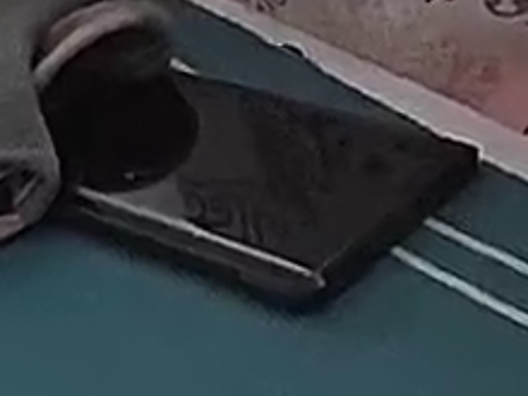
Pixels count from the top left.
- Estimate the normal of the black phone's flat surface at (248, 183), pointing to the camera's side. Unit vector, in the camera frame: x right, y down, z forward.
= (-0.22, -0.84, -0.50)
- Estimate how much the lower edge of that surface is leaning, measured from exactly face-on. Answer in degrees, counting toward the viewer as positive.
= 60
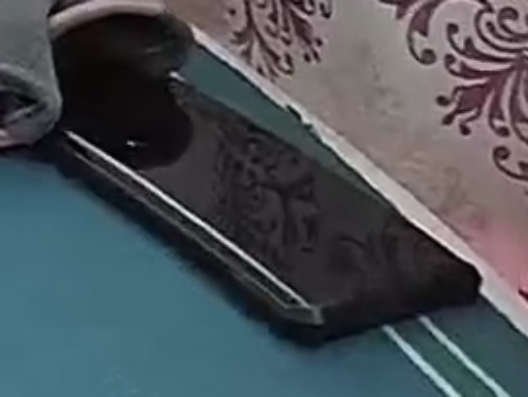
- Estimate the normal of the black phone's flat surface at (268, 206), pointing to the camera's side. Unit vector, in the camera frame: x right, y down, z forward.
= (0.15, -0.89, -0.43)
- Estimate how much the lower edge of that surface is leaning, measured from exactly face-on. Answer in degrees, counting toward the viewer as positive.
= 64
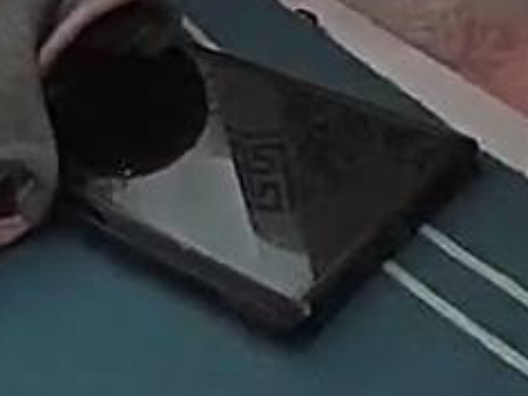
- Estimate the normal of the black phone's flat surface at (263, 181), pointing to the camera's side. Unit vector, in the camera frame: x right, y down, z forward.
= (-0.31, -0.77, -0.55)
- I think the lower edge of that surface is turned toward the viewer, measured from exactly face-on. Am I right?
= Yes
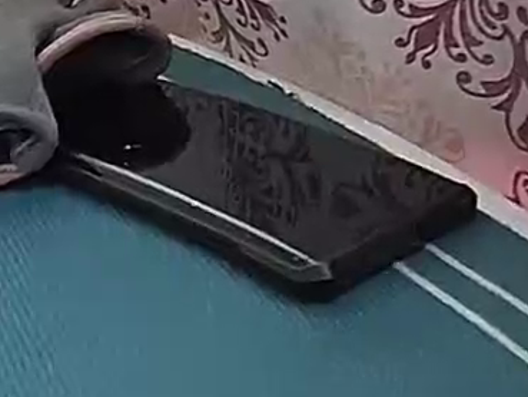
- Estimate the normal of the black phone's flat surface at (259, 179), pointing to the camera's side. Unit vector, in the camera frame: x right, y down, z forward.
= (-0.07, -0.89, -0.46)
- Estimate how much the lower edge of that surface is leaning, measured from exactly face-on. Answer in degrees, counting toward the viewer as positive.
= 64
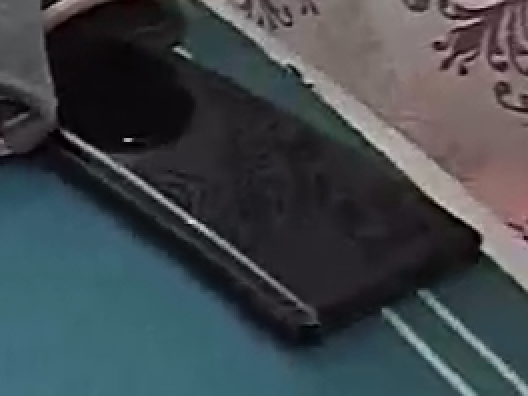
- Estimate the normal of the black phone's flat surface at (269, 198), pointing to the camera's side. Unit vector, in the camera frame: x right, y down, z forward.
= (0.05, -0.85, -0.52)
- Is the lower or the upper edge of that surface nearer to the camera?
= Lower
